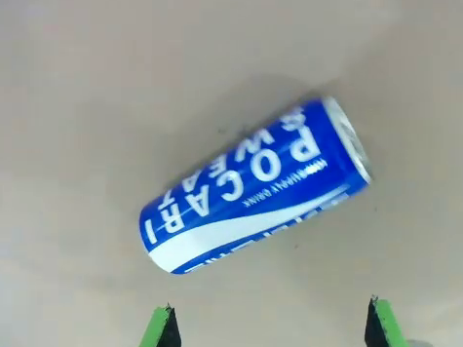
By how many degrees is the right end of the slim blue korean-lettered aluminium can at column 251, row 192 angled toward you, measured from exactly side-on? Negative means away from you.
27
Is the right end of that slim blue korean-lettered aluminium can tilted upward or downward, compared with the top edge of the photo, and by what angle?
30° upward
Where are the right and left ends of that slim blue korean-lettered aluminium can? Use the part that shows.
column 355, row 133 and column 148, row 253
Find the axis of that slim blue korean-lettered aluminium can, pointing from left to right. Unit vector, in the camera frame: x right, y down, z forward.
[0.77, -0.48, -0.42]
